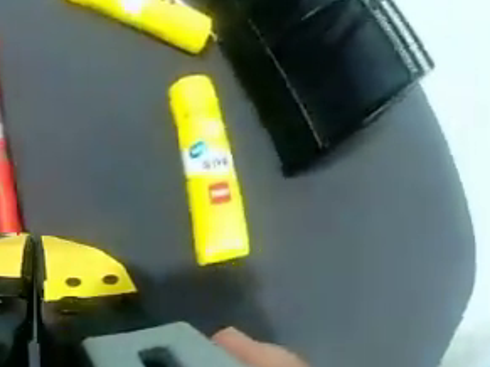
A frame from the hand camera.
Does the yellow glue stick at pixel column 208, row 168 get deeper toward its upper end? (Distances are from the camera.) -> Yes
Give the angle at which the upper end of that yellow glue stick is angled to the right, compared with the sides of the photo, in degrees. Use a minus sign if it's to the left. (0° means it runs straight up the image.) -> -12
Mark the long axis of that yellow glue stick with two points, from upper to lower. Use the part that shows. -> column 186, row 77 and column 224, row 260
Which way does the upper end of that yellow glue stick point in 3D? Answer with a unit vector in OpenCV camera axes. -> x=-0.25, y=-0.94, z=0.22
